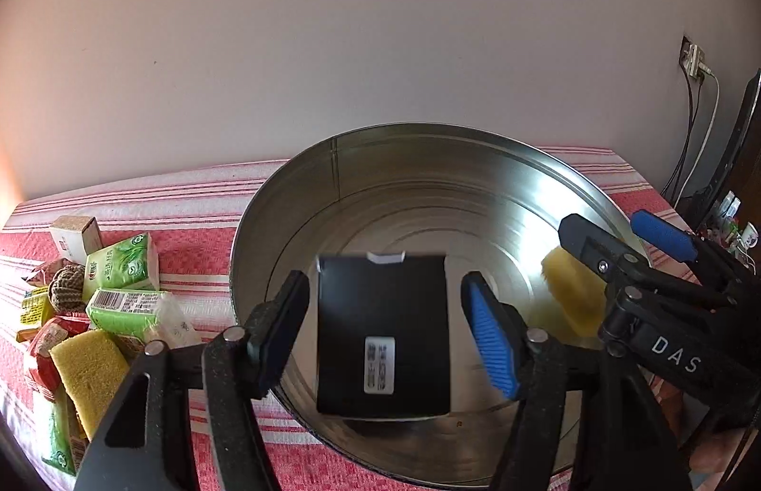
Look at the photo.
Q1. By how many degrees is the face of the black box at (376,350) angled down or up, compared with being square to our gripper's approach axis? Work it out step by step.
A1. Normal (right, down, forward): [-0.01, -0.34, -0.94]
Fingers: [0.00, -0.42, 0.91]
Result: 45 degrees up

